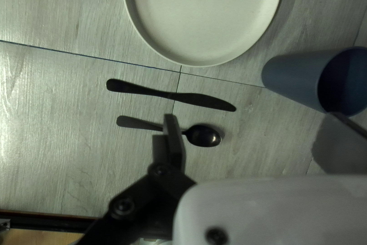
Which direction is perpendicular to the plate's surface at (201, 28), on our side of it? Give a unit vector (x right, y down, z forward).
[0.24, 0.24, -0.94]
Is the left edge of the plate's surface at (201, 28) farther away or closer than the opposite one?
closer
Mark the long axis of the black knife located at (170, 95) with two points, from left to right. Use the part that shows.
(106, 84) and (236, 106)
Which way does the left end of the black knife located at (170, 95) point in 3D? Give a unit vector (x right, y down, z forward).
[-0.95, -0.15, -0.29]
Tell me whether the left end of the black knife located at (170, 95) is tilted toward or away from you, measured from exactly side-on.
toward me
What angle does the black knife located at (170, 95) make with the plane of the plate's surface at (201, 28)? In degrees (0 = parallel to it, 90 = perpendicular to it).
0 degrees
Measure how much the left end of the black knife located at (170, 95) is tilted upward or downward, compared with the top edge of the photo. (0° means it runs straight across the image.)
upward by 10 degrees
